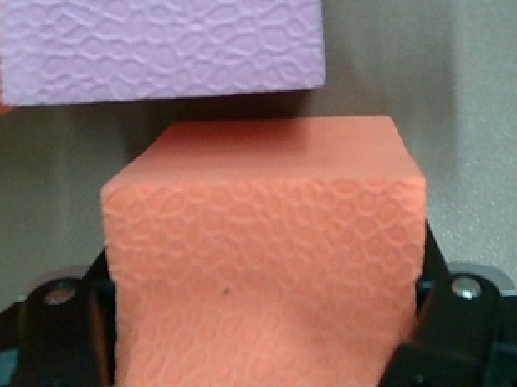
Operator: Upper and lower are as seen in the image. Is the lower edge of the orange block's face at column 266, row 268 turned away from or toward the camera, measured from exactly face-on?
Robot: away
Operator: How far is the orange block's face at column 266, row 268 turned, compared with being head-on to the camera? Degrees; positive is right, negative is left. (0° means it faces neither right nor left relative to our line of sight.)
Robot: -2
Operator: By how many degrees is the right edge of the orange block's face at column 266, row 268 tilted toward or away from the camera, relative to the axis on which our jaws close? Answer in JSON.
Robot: {"direction": "away", "degrees": 2}
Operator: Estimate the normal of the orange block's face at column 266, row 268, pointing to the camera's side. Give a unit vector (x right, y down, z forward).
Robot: x=-0.05, y=0.35, z=-0.94
